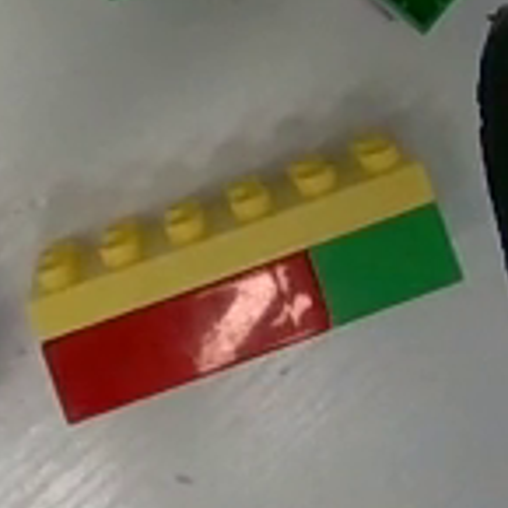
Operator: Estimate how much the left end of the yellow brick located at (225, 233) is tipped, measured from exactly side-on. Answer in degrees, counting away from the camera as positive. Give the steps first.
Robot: Ends: left (25, 301); right (423, 164)
Axis, right to left (right, down, forward): [-0.95, 0.32, -0.02]
Result: 0
